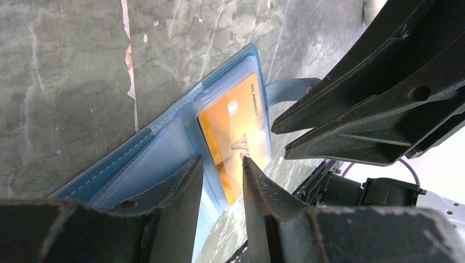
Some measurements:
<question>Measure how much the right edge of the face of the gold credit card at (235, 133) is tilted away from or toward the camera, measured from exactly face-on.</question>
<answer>49° away</answer>
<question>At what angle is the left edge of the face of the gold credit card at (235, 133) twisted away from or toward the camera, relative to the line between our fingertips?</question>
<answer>47° toward</answer>
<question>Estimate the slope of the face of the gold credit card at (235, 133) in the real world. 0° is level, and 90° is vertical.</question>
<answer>6°</answer>
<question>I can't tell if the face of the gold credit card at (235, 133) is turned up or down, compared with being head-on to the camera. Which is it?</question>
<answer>down</answer>
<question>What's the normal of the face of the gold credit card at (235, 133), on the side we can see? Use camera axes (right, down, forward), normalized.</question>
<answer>[0.73, 0.24, -0.65]</answer>
